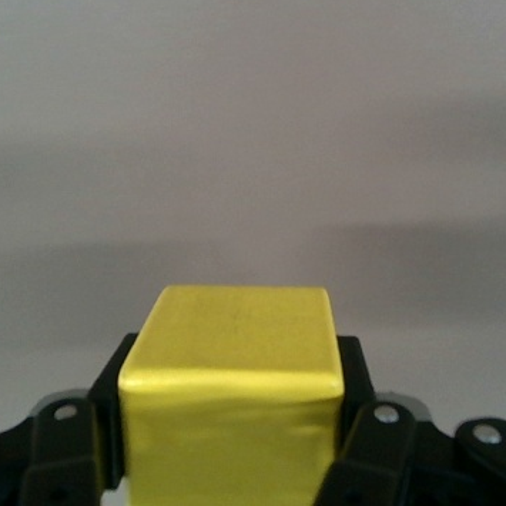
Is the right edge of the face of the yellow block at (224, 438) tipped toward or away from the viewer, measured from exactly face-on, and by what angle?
6° toward.
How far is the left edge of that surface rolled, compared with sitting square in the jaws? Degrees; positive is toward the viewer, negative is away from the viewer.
0
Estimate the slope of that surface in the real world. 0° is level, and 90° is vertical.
3°.
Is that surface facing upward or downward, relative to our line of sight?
Down.
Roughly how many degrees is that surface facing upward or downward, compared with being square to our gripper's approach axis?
8° down.
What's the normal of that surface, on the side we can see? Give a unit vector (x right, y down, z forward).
(-0.04, 0.39, -0.92)
